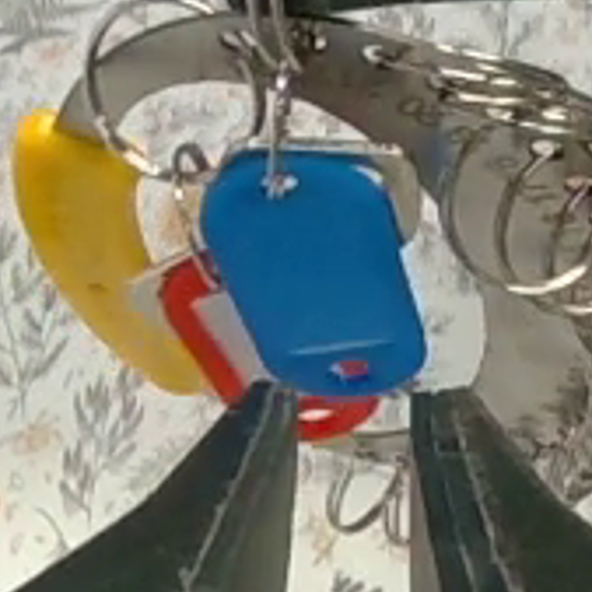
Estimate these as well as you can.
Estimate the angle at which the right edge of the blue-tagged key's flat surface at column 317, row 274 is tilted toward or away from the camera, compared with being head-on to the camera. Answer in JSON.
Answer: {"direction": "toward", "degrees": 5}
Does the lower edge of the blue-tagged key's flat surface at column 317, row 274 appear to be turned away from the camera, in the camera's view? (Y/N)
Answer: Y
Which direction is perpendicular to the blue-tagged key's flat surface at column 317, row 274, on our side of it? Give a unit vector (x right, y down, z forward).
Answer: x=-0.09, y=0.40, z=-0.91
